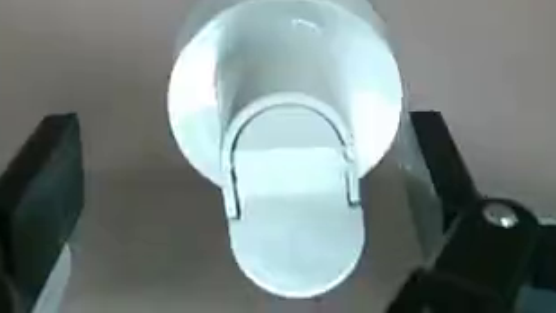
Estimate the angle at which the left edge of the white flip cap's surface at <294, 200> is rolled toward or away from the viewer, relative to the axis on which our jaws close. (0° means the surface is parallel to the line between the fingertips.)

toward by 2°

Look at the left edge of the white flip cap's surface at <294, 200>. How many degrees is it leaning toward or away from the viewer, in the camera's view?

toward by 3°

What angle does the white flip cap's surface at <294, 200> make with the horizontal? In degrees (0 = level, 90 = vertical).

12°

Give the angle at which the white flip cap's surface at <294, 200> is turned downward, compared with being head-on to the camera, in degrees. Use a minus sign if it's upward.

27

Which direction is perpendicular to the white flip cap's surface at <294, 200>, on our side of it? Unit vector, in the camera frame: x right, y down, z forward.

x=0.02, y=0.40, z=-0.92

